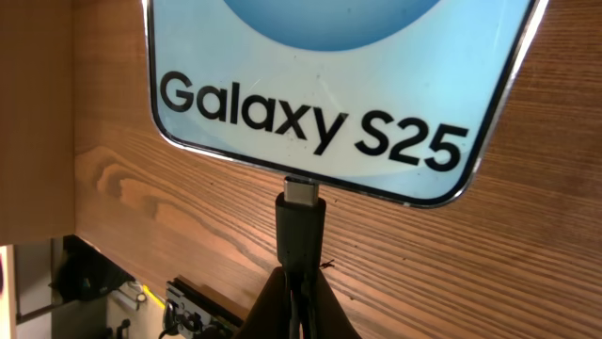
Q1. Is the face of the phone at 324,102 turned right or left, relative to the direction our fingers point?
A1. Left.

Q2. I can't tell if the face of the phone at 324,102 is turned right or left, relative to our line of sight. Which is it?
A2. Left.

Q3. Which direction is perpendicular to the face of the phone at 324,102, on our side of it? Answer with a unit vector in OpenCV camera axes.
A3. x=-0.28, y=0.30, z=-0.91

